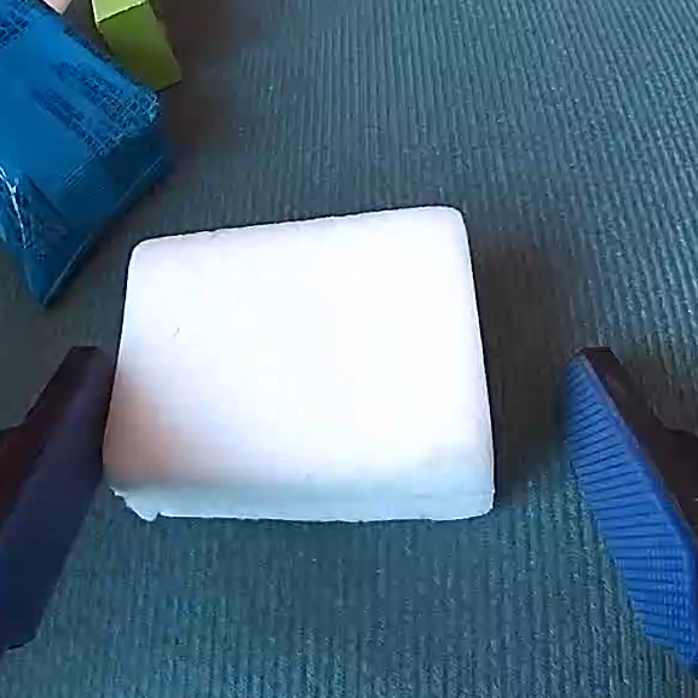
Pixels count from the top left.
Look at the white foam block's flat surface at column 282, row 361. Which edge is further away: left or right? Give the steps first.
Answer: Normal (right, down, forward): [-0.17, -0.35, -0.92]
Result: the left edge
